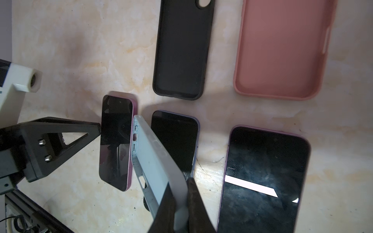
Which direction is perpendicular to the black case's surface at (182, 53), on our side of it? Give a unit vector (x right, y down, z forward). x=-0.36, y=0.07, z=-0.93
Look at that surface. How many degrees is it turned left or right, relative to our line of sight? Left by 24 degrees
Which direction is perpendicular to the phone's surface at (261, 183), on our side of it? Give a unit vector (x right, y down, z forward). x=-0.38, y=0.08, z=-0.92
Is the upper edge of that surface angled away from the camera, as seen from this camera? No
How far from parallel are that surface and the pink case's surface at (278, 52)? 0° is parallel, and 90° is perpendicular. 1 degree
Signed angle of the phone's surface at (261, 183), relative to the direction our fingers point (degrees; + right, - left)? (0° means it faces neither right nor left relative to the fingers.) -27
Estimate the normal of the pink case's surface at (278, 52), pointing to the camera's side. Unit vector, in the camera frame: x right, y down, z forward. x=-0.36, y=0.07, z=-0.93
